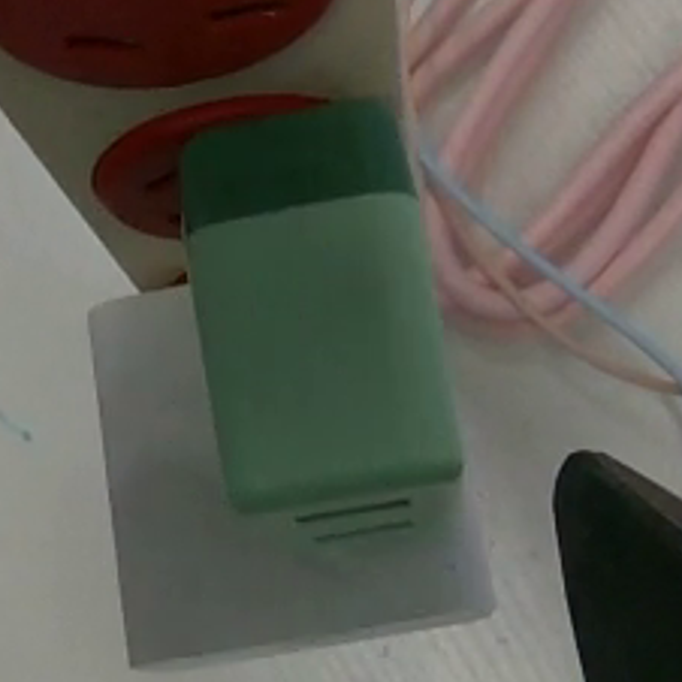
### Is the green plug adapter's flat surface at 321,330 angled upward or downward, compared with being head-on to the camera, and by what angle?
12 degrees upward

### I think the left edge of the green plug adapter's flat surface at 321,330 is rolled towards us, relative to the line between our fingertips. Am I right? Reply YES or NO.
NO

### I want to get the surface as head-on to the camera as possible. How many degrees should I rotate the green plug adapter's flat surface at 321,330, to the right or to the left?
Turn it 8 degrees to the right

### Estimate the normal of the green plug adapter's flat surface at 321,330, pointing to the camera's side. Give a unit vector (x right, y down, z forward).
[-0.12, -0.20, -0.97]

